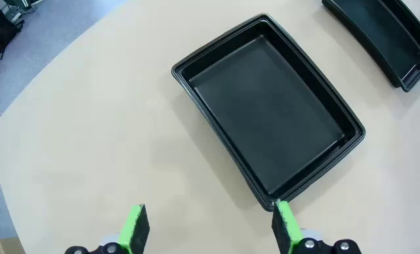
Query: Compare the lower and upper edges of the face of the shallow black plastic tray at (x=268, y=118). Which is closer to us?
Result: The lower edge.
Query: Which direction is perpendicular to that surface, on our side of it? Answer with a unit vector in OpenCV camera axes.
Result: (-0.12, -0.21, -0.97)
